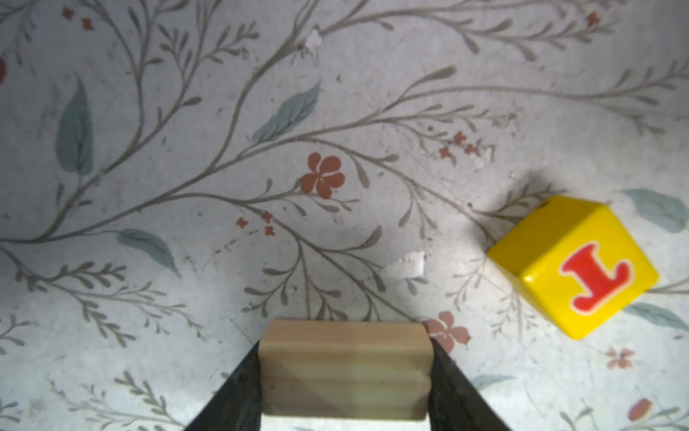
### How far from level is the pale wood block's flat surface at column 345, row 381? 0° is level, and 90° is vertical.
2°.

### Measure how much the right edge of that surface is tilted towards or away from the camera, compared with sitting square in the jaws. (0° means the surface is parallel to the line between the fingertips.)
2° towards.

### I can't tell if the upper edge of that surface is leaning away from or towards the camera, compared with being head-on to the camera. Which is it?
Towards.

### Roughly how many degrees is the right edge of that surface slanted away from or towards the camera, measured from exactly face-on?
1° towards.

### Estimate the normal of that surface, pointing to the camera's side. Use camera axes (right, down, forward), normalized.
x=-0.02, y=0.18, z=-0.98

